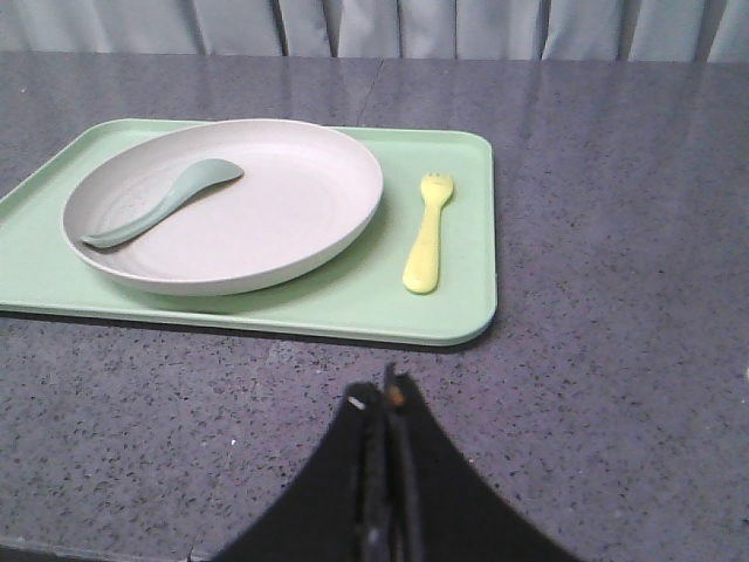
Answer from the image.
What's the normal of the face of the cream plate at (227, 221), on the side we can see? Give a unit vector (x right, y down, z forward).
[0.01, -0.75, -0.66]

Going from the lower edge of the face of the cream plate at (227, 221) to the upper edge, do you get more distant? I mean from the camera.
Yep.

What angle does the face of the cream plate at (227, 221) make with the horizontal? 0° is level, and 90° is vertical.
3°.

